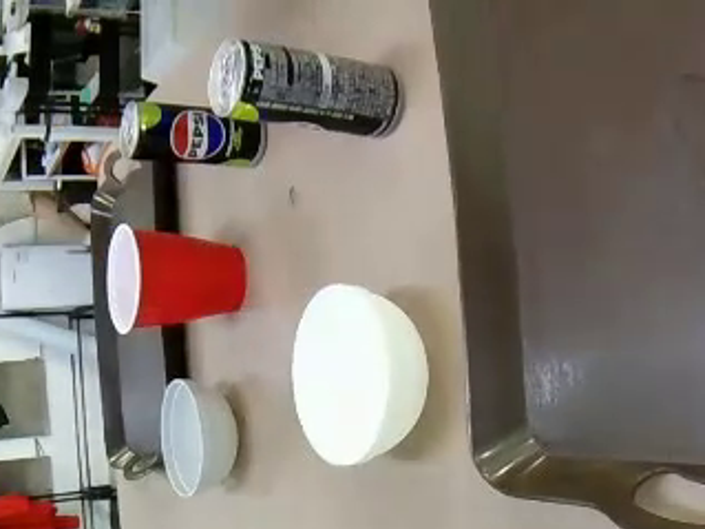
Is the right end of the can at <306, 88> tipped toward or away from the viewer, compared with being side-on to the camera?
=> away from the viewer
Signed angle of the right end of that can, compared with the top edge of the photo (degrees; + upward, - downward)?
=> -10
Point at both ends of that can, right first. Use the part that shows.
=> <401, 108> and <210, 73>
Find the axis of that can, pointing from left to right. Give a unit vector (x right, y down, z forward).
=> x=0.84, y=0.07, z=0.54
